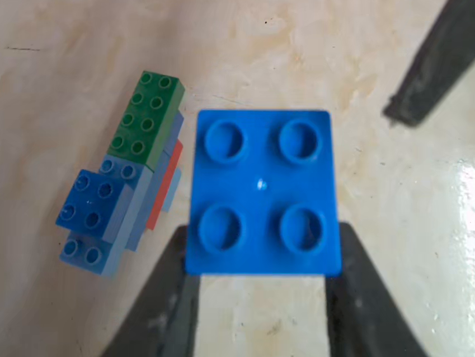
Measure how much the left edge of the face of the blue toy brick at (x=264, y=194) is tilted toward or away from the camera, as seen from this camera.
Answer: 0°
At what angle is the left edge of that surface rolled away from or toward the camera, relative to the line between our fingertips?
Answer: 1° away
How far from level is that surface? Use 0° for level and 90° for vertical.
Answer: 12°
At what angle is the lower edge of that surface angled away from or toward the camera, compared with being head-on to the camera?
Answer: 1° toward
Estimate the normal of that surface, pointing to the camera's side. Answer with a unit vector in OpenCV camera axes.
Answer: x=-0.07, y=-0.05, z=-1.00
